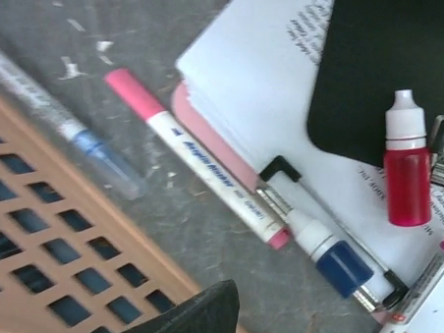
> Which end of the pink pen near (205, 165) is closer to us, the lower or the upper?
Lower
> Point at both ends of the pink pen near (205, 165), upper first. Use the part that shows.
(111, 71) and (283, 244)
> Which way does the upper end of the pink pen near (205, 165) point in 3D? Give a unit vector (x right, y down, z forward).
(-0.67, -0.70, 0.24)
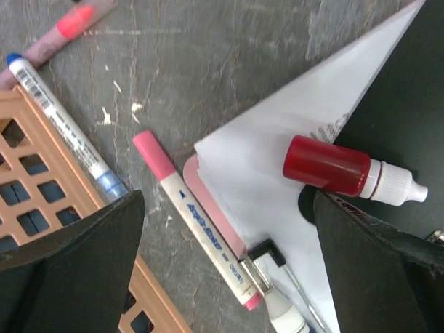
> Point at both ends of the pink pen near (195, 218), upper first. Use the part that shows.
(138, 133) and (256, 306)
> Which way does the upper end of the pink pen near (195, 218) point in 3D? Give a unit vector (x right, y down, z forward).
(-0.56, -0.83, 0.01)
